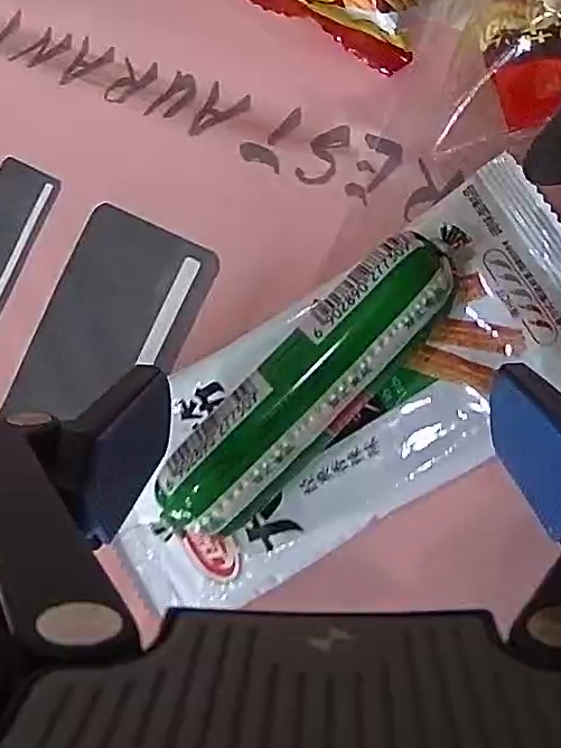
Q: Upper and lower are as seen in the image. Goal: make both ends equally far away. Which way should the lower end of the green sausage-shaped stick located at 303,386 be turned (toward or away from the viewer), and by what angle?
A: Turn it toward the viewer by 3 degrees
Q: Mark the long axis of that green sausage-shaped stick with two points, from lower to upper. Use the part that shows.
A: 169,522 and 436,246
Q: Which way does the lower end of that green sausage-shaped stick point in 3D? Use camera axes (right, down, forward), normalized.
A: [-0.69, 0.72, 0.07]
